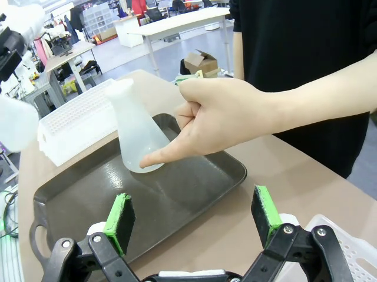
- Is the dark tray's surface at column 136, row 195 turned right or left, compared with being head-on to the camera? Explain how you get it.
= Normal (right, down, forward): [-0.20, -0.73, -0.65]
Result: left
